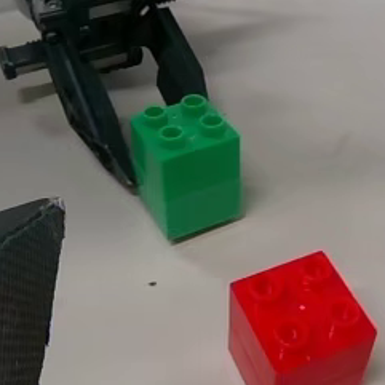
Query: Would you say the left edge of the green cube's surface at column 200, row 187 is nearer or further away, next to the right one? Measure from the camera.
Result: Nearer.
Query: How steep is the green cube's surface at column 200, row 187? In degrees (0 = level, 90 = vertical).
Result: 87 degrees.
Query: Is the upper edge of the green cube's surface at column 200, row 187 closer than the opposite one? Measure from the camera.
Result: Yes.
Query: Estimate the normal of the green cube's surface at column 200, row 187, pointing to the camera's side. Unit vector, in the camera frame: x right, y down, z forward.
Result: x=0.34, y=0.63, z=-0.70
